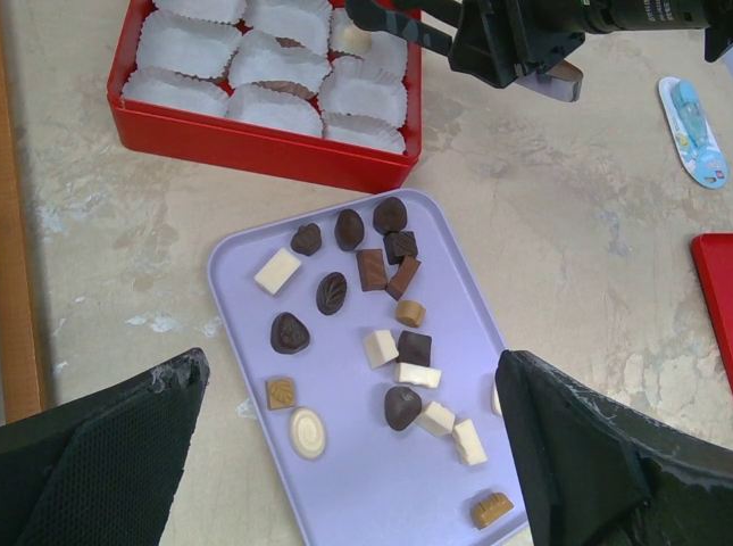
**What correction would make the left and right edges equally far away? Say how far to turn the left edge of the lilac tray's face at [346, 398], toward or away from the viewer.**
turn it 13° away from the viewer

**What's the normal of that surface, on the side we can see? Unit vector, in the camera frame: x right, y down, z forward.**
(0.27, -0.33, -0.91)

